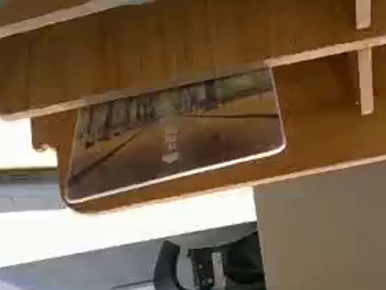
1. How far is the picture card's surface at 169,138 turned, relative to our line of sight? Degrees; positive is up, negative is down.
54
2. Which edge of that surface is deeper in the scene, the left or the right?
the left edge
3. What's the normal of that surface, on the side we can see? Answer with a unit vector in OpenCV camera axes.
(-0.26, -0.77, -0.58)
